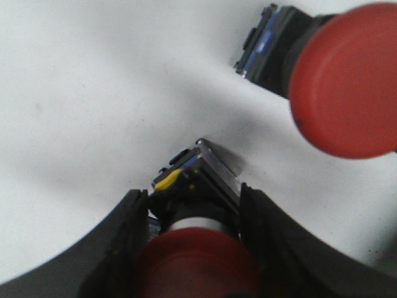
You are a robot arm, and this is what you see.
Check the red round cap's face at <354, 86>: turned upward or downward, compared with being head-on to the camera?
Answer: Downward
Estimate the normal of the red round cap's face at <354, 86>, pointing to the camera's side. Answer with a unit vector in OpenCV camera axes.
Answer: [0.02, 0.37, -0.93]
